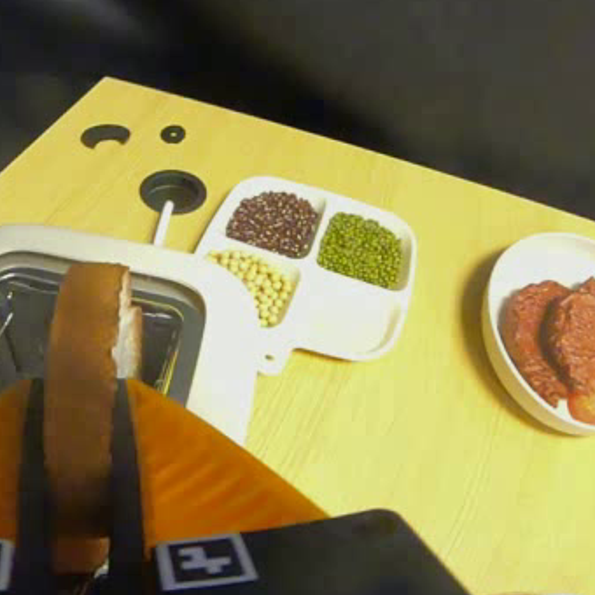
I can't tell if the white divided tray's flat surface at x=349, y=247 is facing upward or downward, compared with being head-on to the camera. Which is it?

Up

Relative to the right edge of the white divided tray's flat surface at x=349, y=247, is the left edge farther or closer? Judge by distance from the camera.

Closer

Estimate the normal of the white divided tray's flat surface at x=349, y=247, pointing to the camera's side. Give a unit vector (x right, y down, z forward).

[0.25, -0.56, -0.79]

